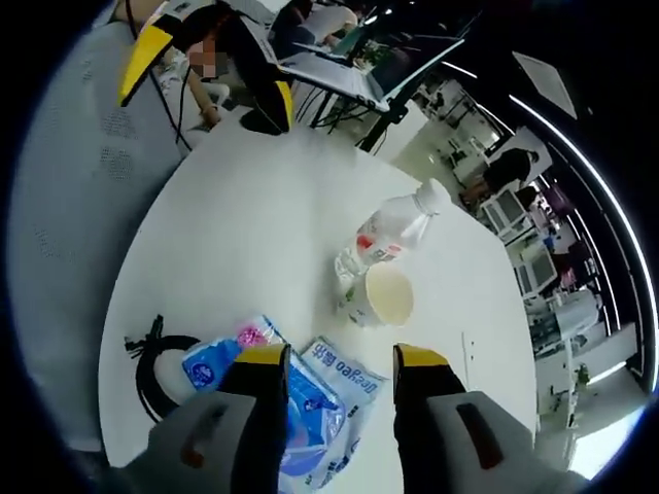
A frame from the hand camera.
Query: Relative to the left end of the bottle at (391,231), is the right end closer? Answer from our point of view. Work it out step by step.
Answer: Ends: right (445,188); left (336,273)
Axis, left to right (right, down, forward): [0.55, -0.51, -0.66]
Result: Yes.
